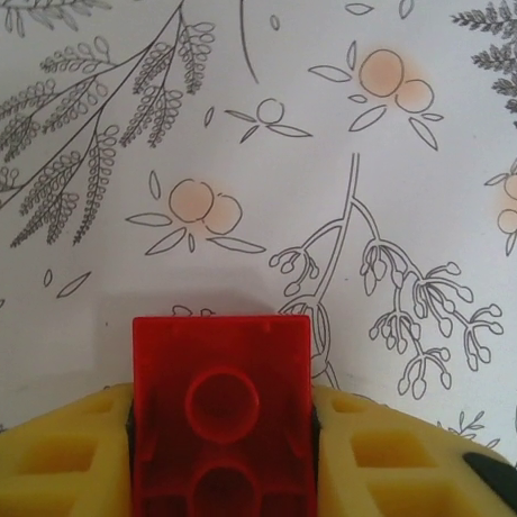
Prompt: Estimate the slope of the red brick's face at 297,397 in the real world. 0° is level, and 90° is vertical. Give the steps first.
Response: Normal (right, down, forward): [0.10, 0.00, -1.00]
Up: [0.13, -0.10, -0.99]
Result: 6 degrees

